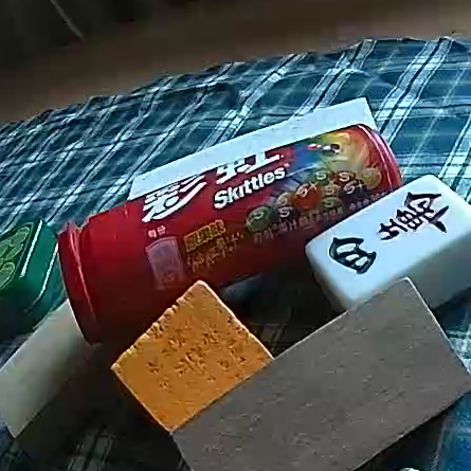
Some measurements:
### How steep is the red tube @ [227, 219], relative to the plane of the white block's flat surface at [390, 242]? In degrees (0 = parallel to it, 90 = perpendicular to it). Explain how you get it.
Ends: right [394, 156]; left [67, 296]
Axis, left to right (right, down, forward): (0.92, -0.36, 0.13)
Other normal: (-0.41, -0.72, -0.56)
Result: 11 degrees

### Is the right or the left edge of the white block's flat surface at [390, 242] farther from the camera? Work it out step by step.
Normal (right, down, forward): (-0.41, -0.72, -0.56)
Result: Left

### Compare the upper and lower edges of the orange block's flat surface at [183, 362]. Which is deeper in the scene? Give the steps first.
Normal (right, down, forward): (0.10, -0.42, -0.90)
Result: Upper

